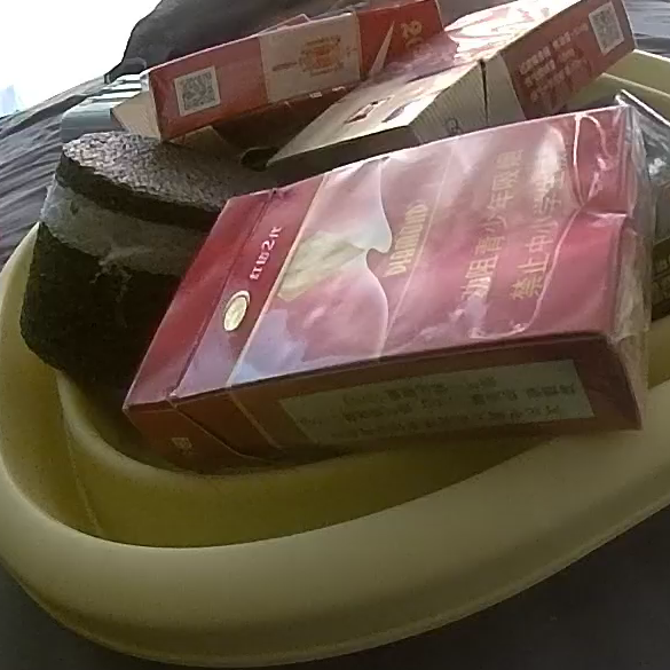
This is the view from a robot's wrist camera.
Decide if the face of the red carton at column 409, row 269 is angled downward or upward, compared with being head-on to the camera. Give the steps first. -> Normal (right, down, forward): x=-0.45, y=-0.66, z=-0.60
Result: Up.
